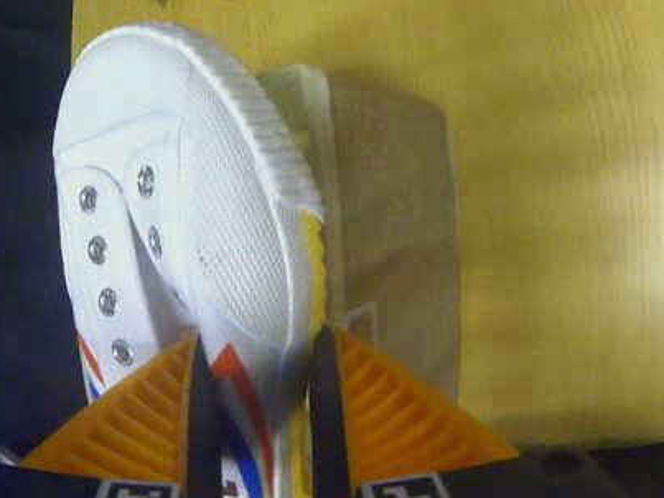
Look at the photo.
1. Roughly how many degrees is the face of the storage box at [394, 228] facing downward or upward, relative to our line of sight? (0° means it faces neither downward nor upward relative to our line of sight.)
0°
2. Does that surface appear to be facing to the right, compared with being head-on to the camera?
yes
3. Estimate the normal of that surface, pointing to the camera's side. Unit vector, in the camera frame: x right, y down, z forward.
(0.87, 0.03, -0.50)
